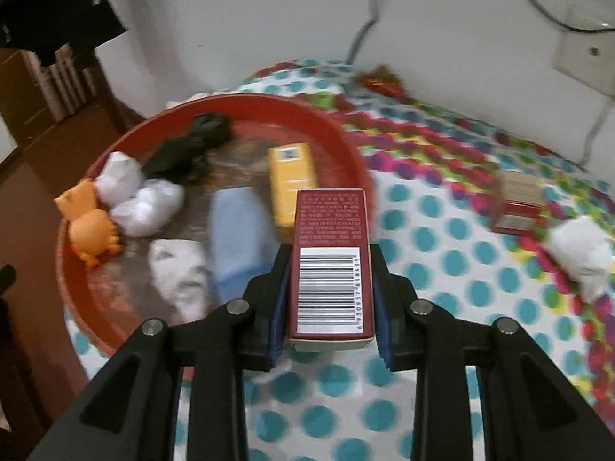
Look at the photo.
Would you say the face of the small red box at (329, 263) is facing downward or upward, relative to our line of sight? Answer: Up
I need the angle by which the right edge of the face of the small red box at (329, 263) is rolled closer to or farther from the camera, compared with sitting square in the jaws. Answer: Closer by 1°
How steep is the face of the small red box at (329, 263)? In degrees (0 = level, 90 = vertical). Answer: 5°
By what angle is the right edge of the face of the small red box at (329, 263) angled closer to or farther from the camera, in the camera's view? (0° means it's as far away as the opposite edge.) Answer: 0°
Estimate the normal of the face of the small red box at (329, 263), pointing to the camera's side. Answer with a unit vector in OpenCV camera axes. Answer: (-0.07, -0.47, -0.88)
